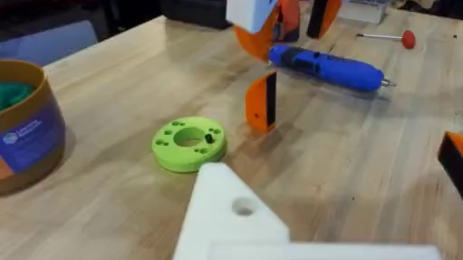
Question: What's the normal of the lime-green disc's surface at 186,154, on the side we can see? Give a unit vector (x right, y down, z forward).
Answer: x=-0.07, y=-0.78, z=-0.63

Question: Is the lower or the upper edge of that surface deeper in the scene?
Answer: upper

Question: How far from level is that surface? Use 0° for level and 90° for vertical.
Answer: 1 deg

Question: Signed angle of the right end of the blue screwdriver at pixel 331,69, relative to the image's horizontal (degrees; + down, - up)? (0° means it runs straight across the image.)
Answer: 16

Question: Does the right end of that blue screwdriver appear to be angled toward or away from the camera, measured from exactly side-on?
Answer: toward

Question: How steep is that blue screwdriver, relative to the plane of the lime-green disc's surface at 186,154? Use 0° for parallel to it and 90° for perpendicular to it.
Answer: 1 deg

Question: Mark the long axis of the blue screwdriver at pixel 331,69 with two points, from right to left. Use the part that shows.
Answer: 394,87 and 269,51

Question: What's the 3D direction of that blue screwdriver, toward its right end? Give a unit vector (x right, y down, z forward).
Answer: x=0.79, y=0.33, z=-0.51

